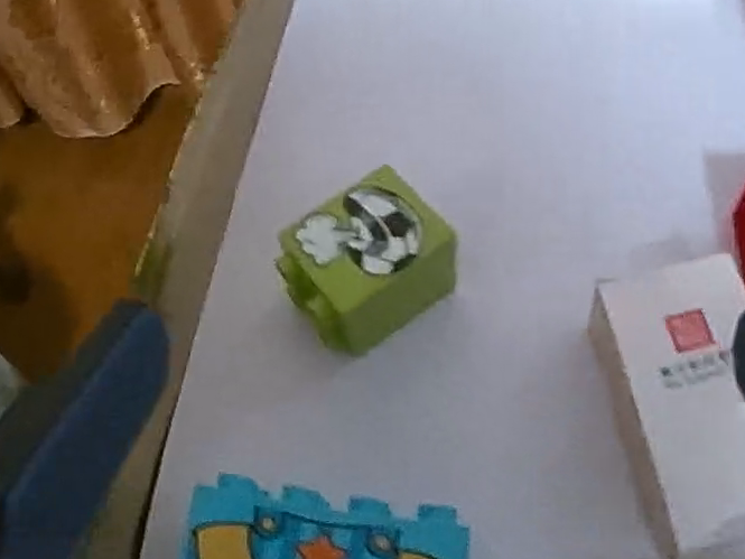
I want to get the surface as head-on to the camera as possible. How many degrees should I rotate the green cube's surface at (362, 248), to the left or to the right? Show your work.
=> Normal (right, down, forward): (-0.09, -0.44, -0.89)
Result: Turn it right by 7 deg.
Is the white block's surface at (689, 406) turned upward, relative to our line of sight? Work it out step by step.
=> Normal (right, down, forward): (-0.14, -0.48, -0.87)
Result: Yep.
